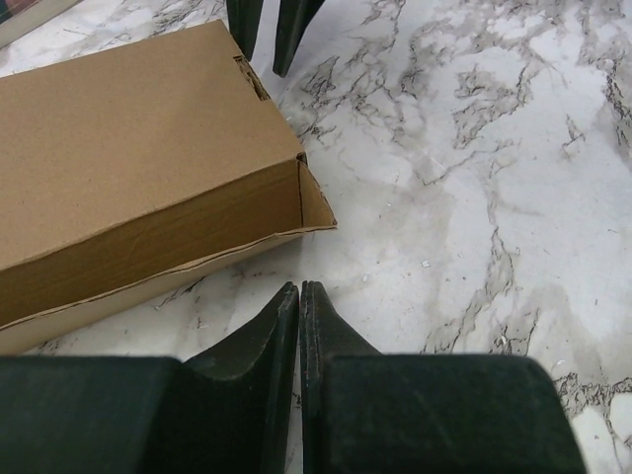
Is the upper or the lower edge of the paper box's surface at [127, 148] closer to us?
lower

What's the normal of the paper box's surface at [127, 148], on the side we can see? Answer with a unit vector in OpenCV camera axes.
(0.00, -0.49, -0.87)

